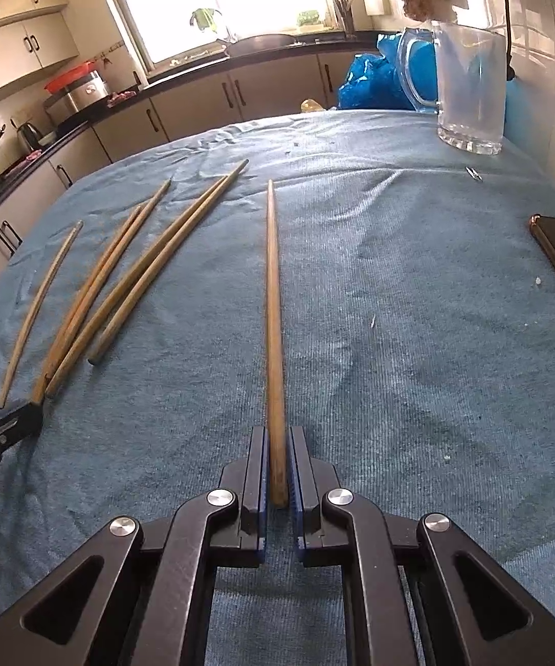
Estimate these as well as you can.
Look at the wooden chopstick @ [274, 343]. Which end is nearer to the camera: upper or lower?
Lower.
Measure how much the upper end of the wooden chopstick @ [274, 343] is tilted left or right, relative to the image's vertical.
1° left.
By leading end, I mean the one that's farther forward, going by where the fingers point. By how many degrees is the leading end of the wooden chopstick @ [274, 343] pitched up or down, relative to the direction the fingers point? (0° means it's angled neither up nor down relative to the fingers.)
42° up.
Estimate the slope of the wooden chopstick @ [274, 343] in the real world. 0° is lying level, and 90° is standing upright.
1°.
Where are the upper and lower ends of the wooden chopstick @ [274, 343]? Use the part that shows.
[270, 180] and [278, 507]
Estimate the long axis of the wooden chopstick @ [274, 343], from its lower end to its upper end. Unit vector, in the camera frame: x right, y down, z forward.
(-0.02, -0.80, 0.60)
